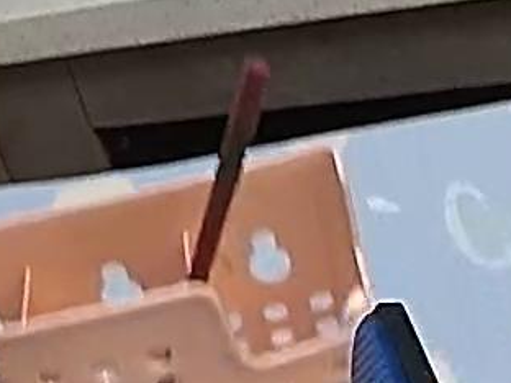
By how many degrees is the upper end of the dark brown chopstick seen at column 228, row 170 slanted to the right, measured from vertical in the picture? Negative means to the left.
16
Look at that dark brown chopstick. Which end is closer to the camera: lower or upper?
upper
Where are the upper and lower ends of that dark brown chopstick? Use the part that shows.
column 260, row 58 and column 196, row 282
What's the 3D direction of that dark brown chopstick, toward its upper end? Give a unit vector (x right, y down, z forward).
(0.25, -0.83, -0.50)
